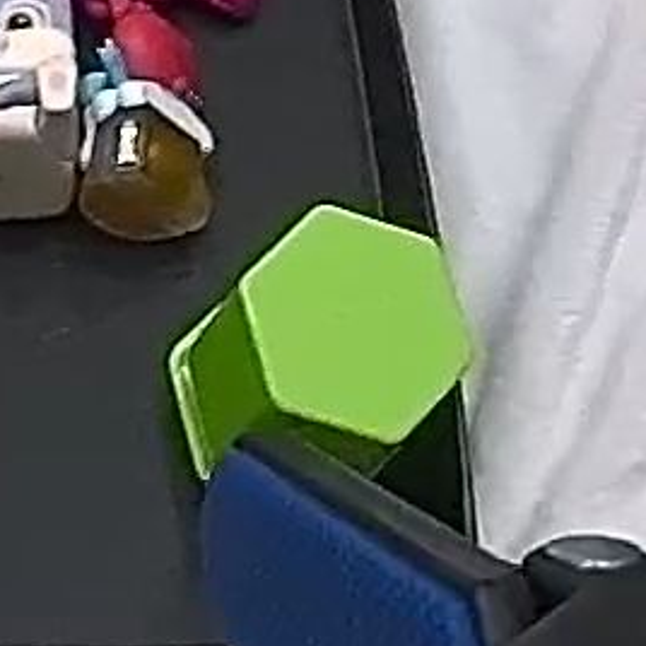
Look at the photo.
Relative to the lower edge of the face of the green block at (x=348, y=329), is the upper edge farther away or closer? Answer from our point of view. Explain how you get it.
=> Normal (right, down, forward): (0.27, -0.39, -0.88)
Result: farther away
